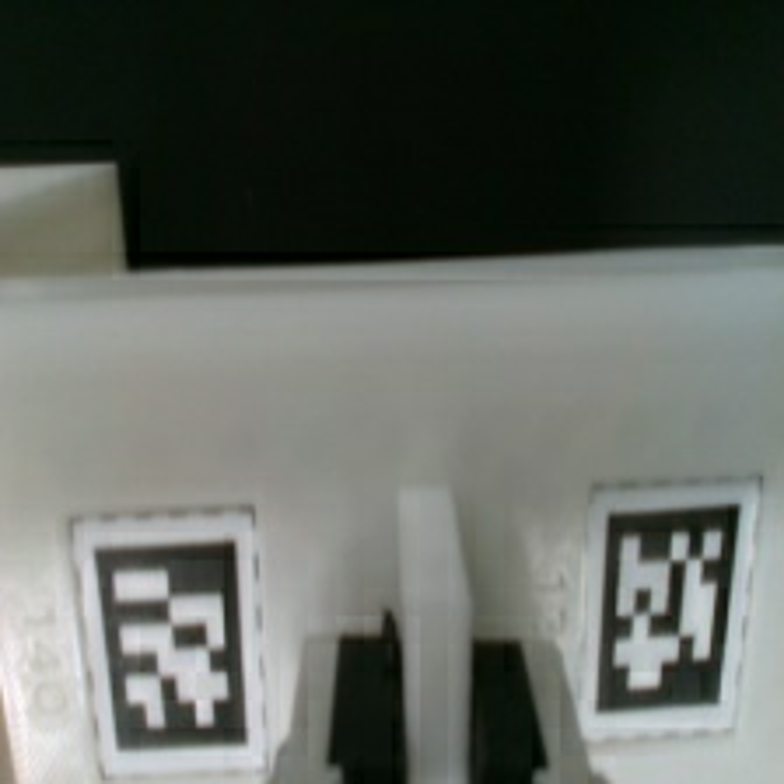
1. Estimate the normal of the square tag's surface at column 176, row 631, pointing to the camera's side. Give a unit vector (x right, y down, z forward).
(0.03, 0.30, -0.95)
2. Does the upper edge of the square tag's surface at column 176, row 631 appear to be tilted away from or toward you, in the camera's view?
Toward
